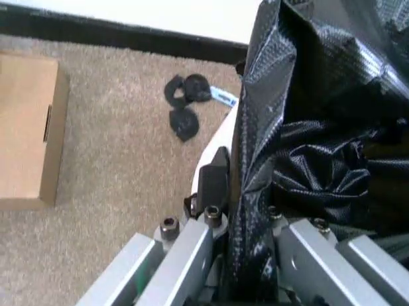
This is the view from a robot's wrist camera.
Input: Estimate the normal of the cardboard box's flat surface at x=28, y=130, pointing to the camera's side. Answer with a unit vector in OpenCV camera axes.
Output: [0.27, -0.36, -0.89]
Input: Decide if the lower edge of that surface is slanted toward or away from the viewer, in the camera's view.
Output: Toward
